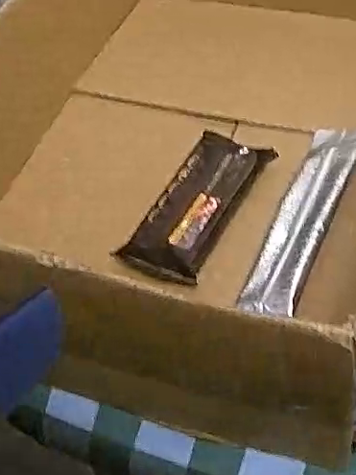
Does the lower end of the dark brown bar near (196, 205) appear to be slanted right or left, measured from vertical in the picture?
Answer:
Left.
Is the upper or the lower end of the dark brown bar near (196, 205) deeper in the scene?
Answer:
The upper end.
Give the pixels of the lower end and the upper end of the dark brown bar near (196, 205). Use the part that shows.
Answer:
(147, 280) and (246, 130)
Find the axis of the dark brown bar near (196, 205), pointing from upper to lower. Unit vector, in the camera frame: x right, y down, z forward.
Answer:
(-0.48, 0.73, -0.49)
